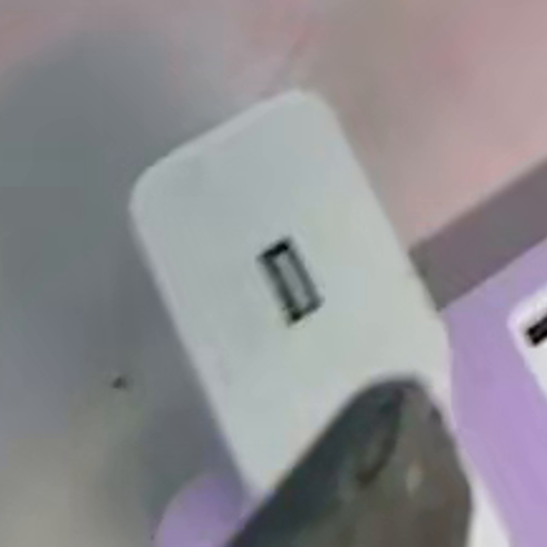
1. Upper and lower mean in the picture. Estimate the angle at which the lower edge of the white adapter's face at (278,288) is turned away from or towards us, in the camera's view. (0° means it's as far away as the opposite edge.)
19° towards us
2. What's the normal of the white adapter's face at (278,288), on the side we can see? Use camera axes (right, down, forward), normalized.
[-0.14, -0.32, -0.93]
